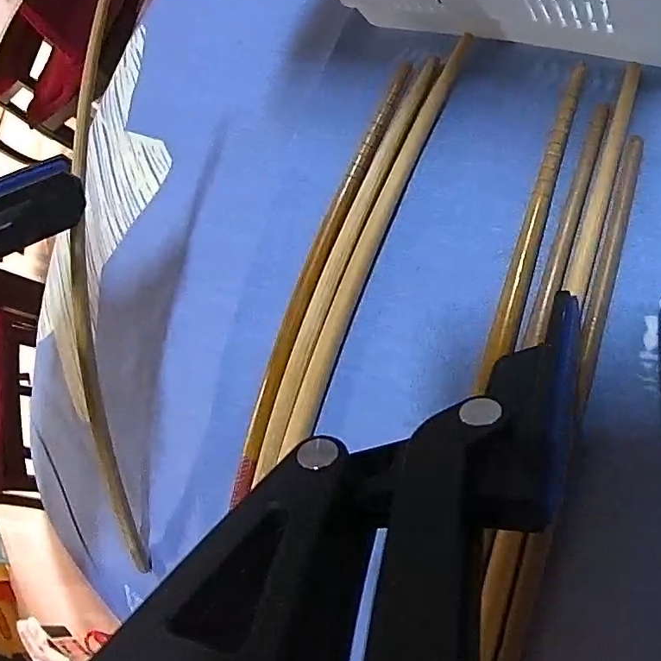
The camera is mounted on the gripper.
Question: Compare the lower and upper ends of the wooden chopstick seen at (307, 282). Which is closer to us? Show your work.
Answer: Ends: upper (412, 64); lower (236, 509)
Axis, lower to upper (right, down, forward): x=0.38, y=-0.90, z=-0.19
Result: Upper.

